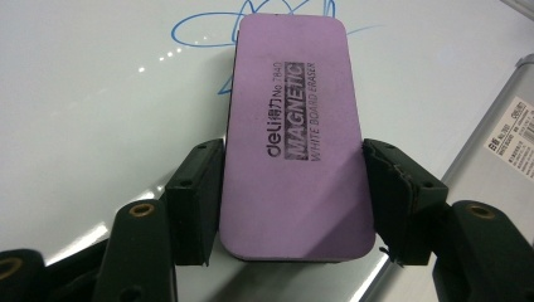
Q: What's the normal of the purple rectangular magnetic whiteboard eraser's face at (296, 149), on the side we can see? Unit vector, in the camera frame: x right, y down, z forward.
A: (0.04, -0.40, -0.91)
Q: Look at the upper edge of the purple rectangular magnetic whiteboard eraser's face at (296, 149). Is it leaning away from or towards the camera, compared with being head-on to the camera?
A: away
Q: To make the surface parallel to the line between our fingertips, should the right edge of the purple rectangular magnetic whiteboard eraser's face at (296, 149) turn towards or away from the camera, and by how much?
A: turn it 3° towards the camera
